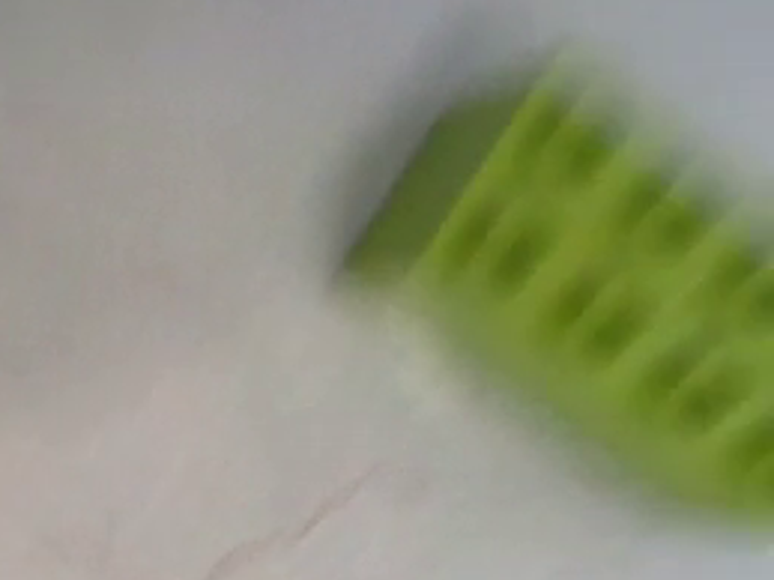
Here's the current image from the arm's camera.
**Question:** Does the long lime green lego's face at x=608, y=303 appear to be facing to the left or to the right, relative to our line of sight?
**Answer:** Right

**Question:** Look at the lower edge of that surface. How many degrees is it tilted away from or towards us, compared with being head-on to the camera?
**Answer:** 1° away

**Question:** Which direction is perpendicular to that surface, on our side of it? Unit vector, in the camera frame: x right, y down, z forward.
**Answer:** [0.48, 0.00, -0.88]

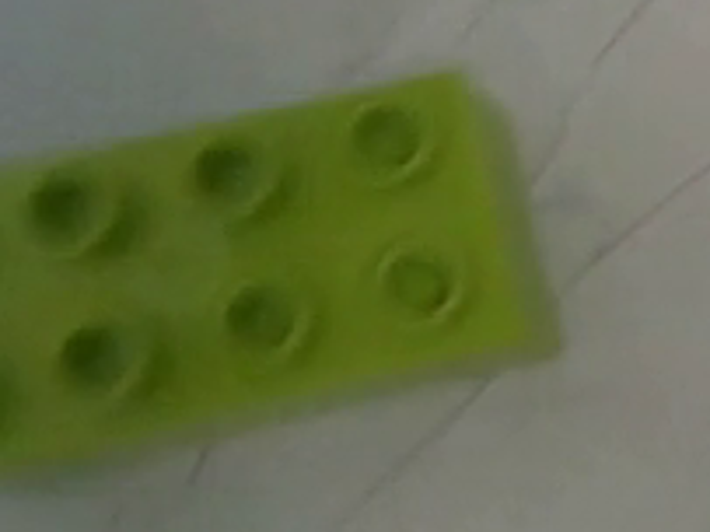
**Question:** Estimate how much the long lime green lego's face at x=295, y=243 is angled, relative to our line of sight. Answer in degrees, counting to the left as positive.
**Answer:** 21

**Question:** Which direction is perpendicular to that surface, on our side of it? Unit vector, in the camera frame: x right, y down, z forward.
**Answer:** [-0.32, -0.09, -0.94]

